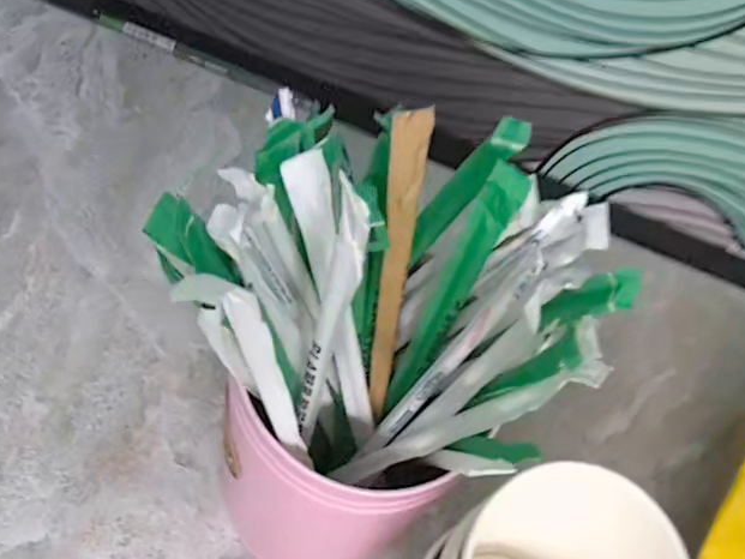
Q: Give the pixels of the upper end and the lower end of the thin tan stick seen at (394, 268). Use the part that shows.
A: (415, 105) and (376, 417)
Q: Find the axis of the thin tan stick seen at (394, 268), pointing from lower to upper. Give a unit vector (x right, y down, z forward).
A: x=0.09, y=-0.82, z=-0.57
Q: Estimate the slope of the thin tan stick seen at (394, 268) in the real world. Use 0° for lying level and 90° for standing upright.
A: 64 degrees
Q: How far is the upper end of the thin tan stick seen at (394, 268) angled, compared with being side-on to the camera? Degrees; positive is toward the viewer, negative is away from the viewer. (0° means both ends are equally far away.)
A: 35
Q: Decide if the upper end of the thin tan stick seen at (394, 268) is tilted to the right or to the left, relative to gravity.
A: left
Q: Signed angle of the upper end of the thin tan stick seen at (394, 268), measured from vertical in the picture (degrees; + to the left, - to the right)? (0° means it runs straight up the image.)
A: -7
